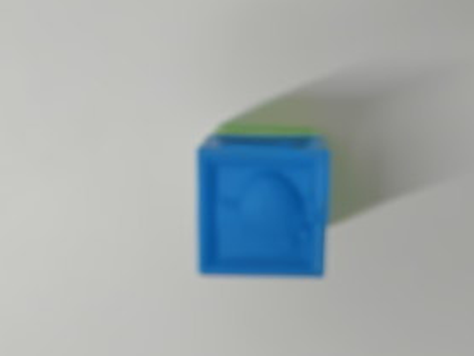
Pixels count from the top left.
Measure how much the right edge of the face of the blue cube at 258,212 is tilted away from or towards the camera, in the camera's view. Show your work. Normal (right, down, forward): (-0.05, 0.12, -0.99)
Result: Towards by 1°.
